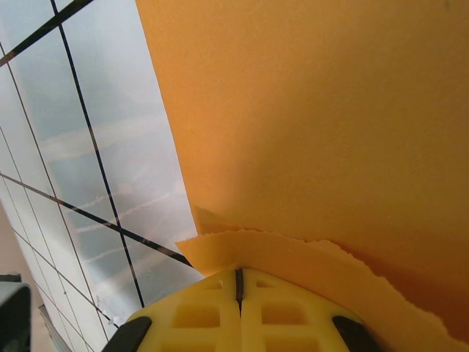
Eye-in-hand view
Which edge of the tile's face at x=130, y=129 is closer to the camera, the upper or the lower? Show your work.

Normal (right, down, forward): [-0.65, 0.32, -0.69]
Result: Upper.

